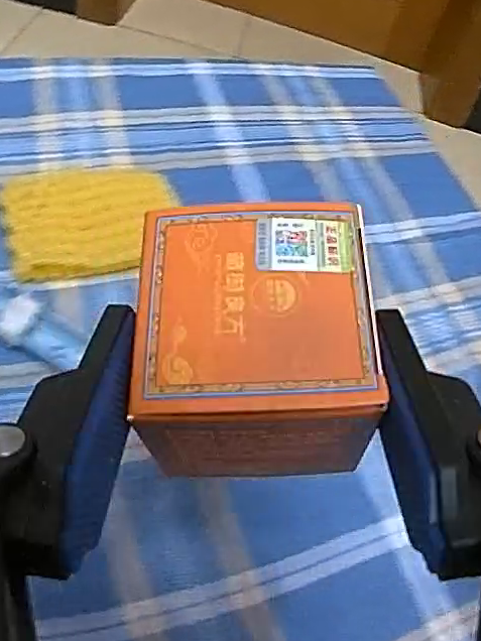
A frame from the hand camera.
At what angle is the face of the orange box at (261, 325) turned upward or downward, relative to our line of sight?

Up by 24°

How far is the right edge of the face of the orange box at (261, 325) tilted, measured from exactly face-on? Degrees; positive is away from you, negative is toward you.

3

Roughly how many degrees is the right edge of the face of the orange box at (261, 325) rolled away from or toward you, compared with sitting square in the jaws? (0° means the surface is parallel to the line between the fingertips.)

Away by 2°

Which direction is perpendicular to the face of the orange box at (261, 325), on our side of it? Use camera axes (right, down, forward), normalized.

x=0.01, y=-0.42, z=-0.91

